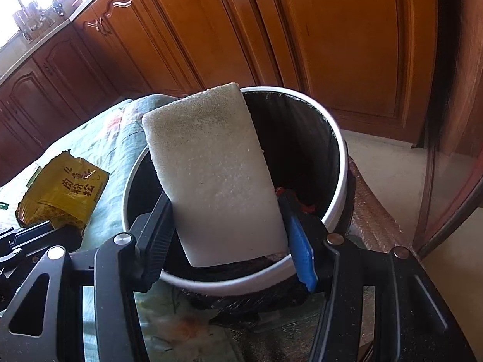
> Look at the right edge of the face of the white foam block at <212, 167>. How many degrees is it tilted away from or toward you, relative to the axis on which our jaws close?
9° toward
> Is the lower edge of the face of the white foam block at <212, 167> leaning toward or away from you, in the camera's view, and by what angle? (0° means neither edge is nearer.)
2° away
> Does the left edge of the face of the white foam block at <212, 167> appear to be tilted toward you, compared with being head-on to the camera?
No
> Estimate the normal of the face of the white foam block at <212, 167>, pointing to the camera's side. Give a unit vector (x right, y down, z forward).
x=-0.09, y=0.10, z=-0.99
